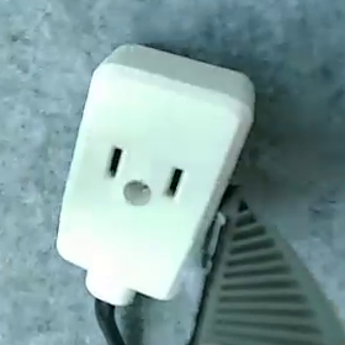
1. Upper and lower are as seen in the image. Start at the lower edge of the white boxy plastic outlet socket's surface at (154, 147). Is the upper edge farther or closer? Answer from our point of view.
Closer.
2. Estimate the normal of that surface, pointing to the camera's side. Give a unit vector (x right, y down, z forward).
(-0.10, 0.44, -0.89)
